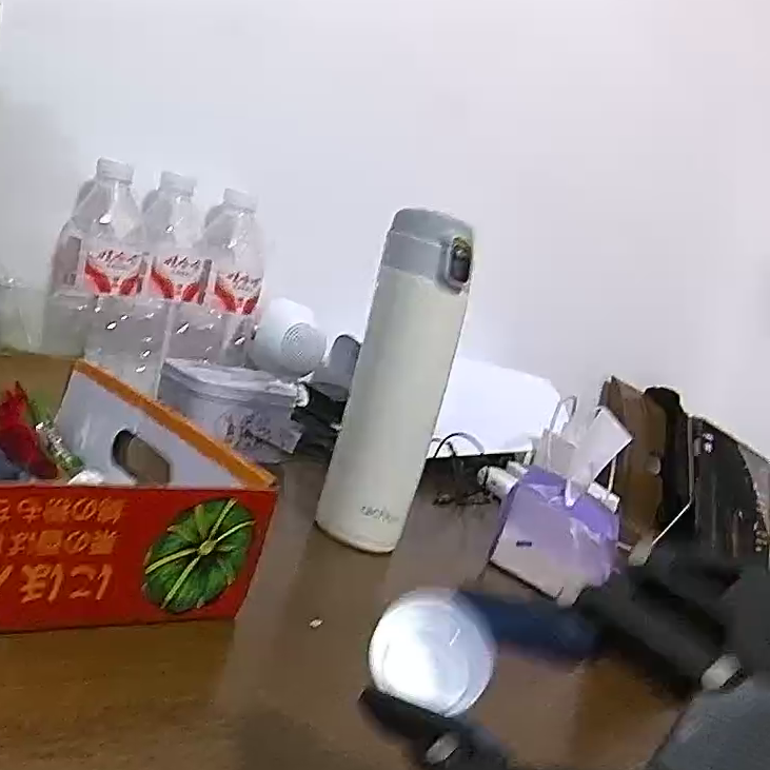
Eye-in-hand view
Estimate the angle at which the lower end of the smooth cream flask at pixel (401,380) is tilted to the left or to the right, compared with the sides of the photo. 13 degrees to the left
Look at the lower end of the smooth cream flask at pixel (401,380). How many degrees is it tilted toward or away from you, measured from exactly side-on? 7 degrees away from me
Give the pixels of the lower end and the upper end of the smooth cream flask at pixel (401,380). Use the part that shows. (354,549) and (435,210)
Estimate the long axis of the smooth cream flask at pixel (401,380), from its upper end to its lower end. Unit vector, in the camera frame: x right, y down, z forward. [-0.28, 0.95, 0.12]
